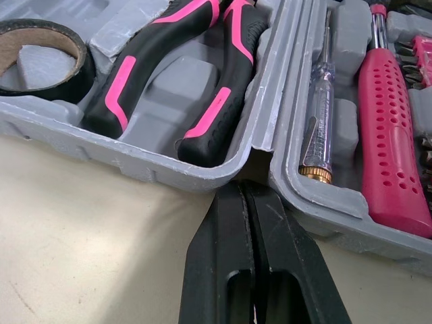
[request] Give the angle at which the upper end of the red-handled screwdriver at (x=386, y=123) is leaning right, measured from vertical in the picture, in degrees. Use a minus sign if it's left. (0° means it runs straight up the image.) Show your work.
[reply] Ends: upper (x=374, y=4); lower (x=397, y=235)
Result: -6
